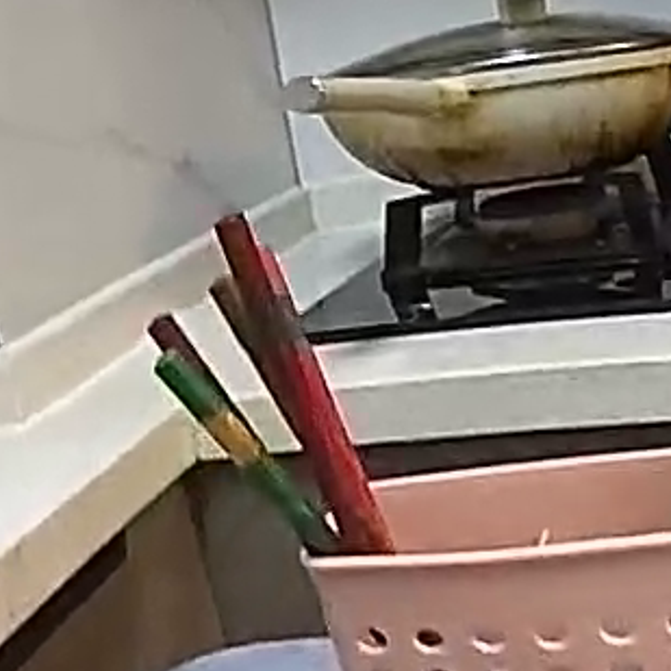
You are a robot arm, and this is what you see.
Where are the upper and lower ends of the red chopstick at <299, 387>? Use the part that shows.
<225, 215> and <377, 559>
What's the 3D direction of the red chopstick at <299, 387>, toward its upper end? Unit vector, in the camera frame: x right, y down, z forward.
[-0.37, -0.86, -0.35]
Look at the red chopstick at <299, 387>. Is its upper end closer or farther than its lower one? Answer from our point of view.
Closer
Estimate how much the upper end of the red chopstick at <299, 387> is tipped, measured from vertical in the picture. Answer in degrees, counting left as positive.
24
